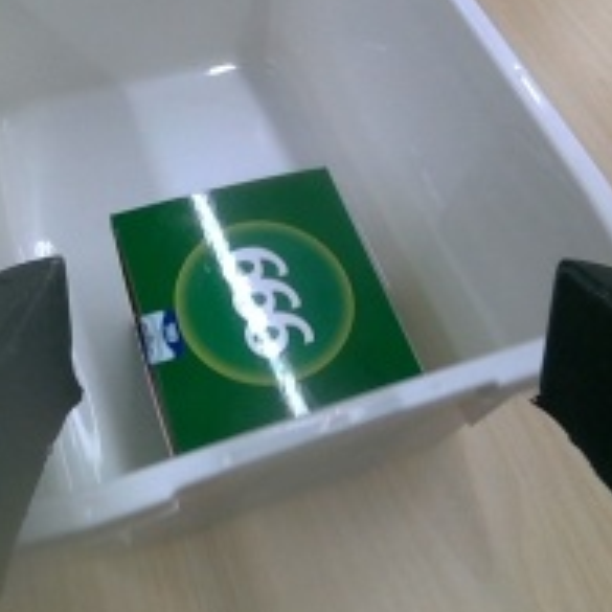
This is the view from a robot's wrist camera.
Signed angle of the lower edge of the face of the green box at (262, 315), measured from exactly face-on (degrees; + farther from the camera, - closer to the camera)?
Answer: -25
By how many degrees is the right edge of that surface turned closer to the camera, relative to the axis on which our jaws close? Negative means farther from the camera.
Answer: -1
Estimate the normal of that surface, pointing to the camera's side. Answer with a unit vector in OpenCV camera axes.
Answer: (0.10, -0.43, -0.89)
